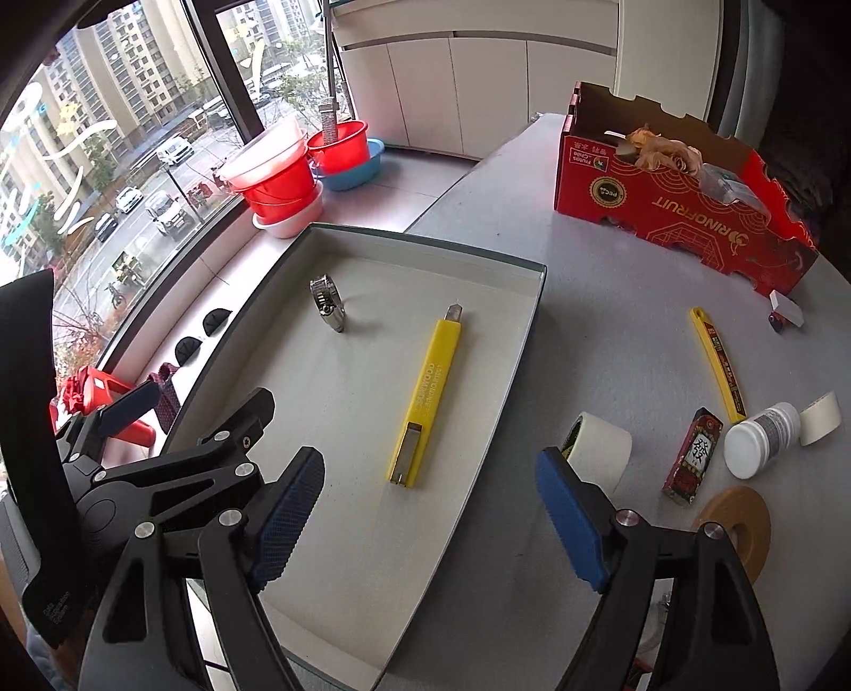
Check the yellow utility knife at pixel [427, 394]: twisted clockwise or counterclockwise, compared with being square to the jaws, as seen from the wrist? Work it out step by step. Ends: upper [456, 304]; lower [398, 485]
Axis, lower to upper (right, down, forward): [0.29, -0.86, 0.41]
Fingers: [0.01, -0.20, 0.98]
Result: Clockwise.
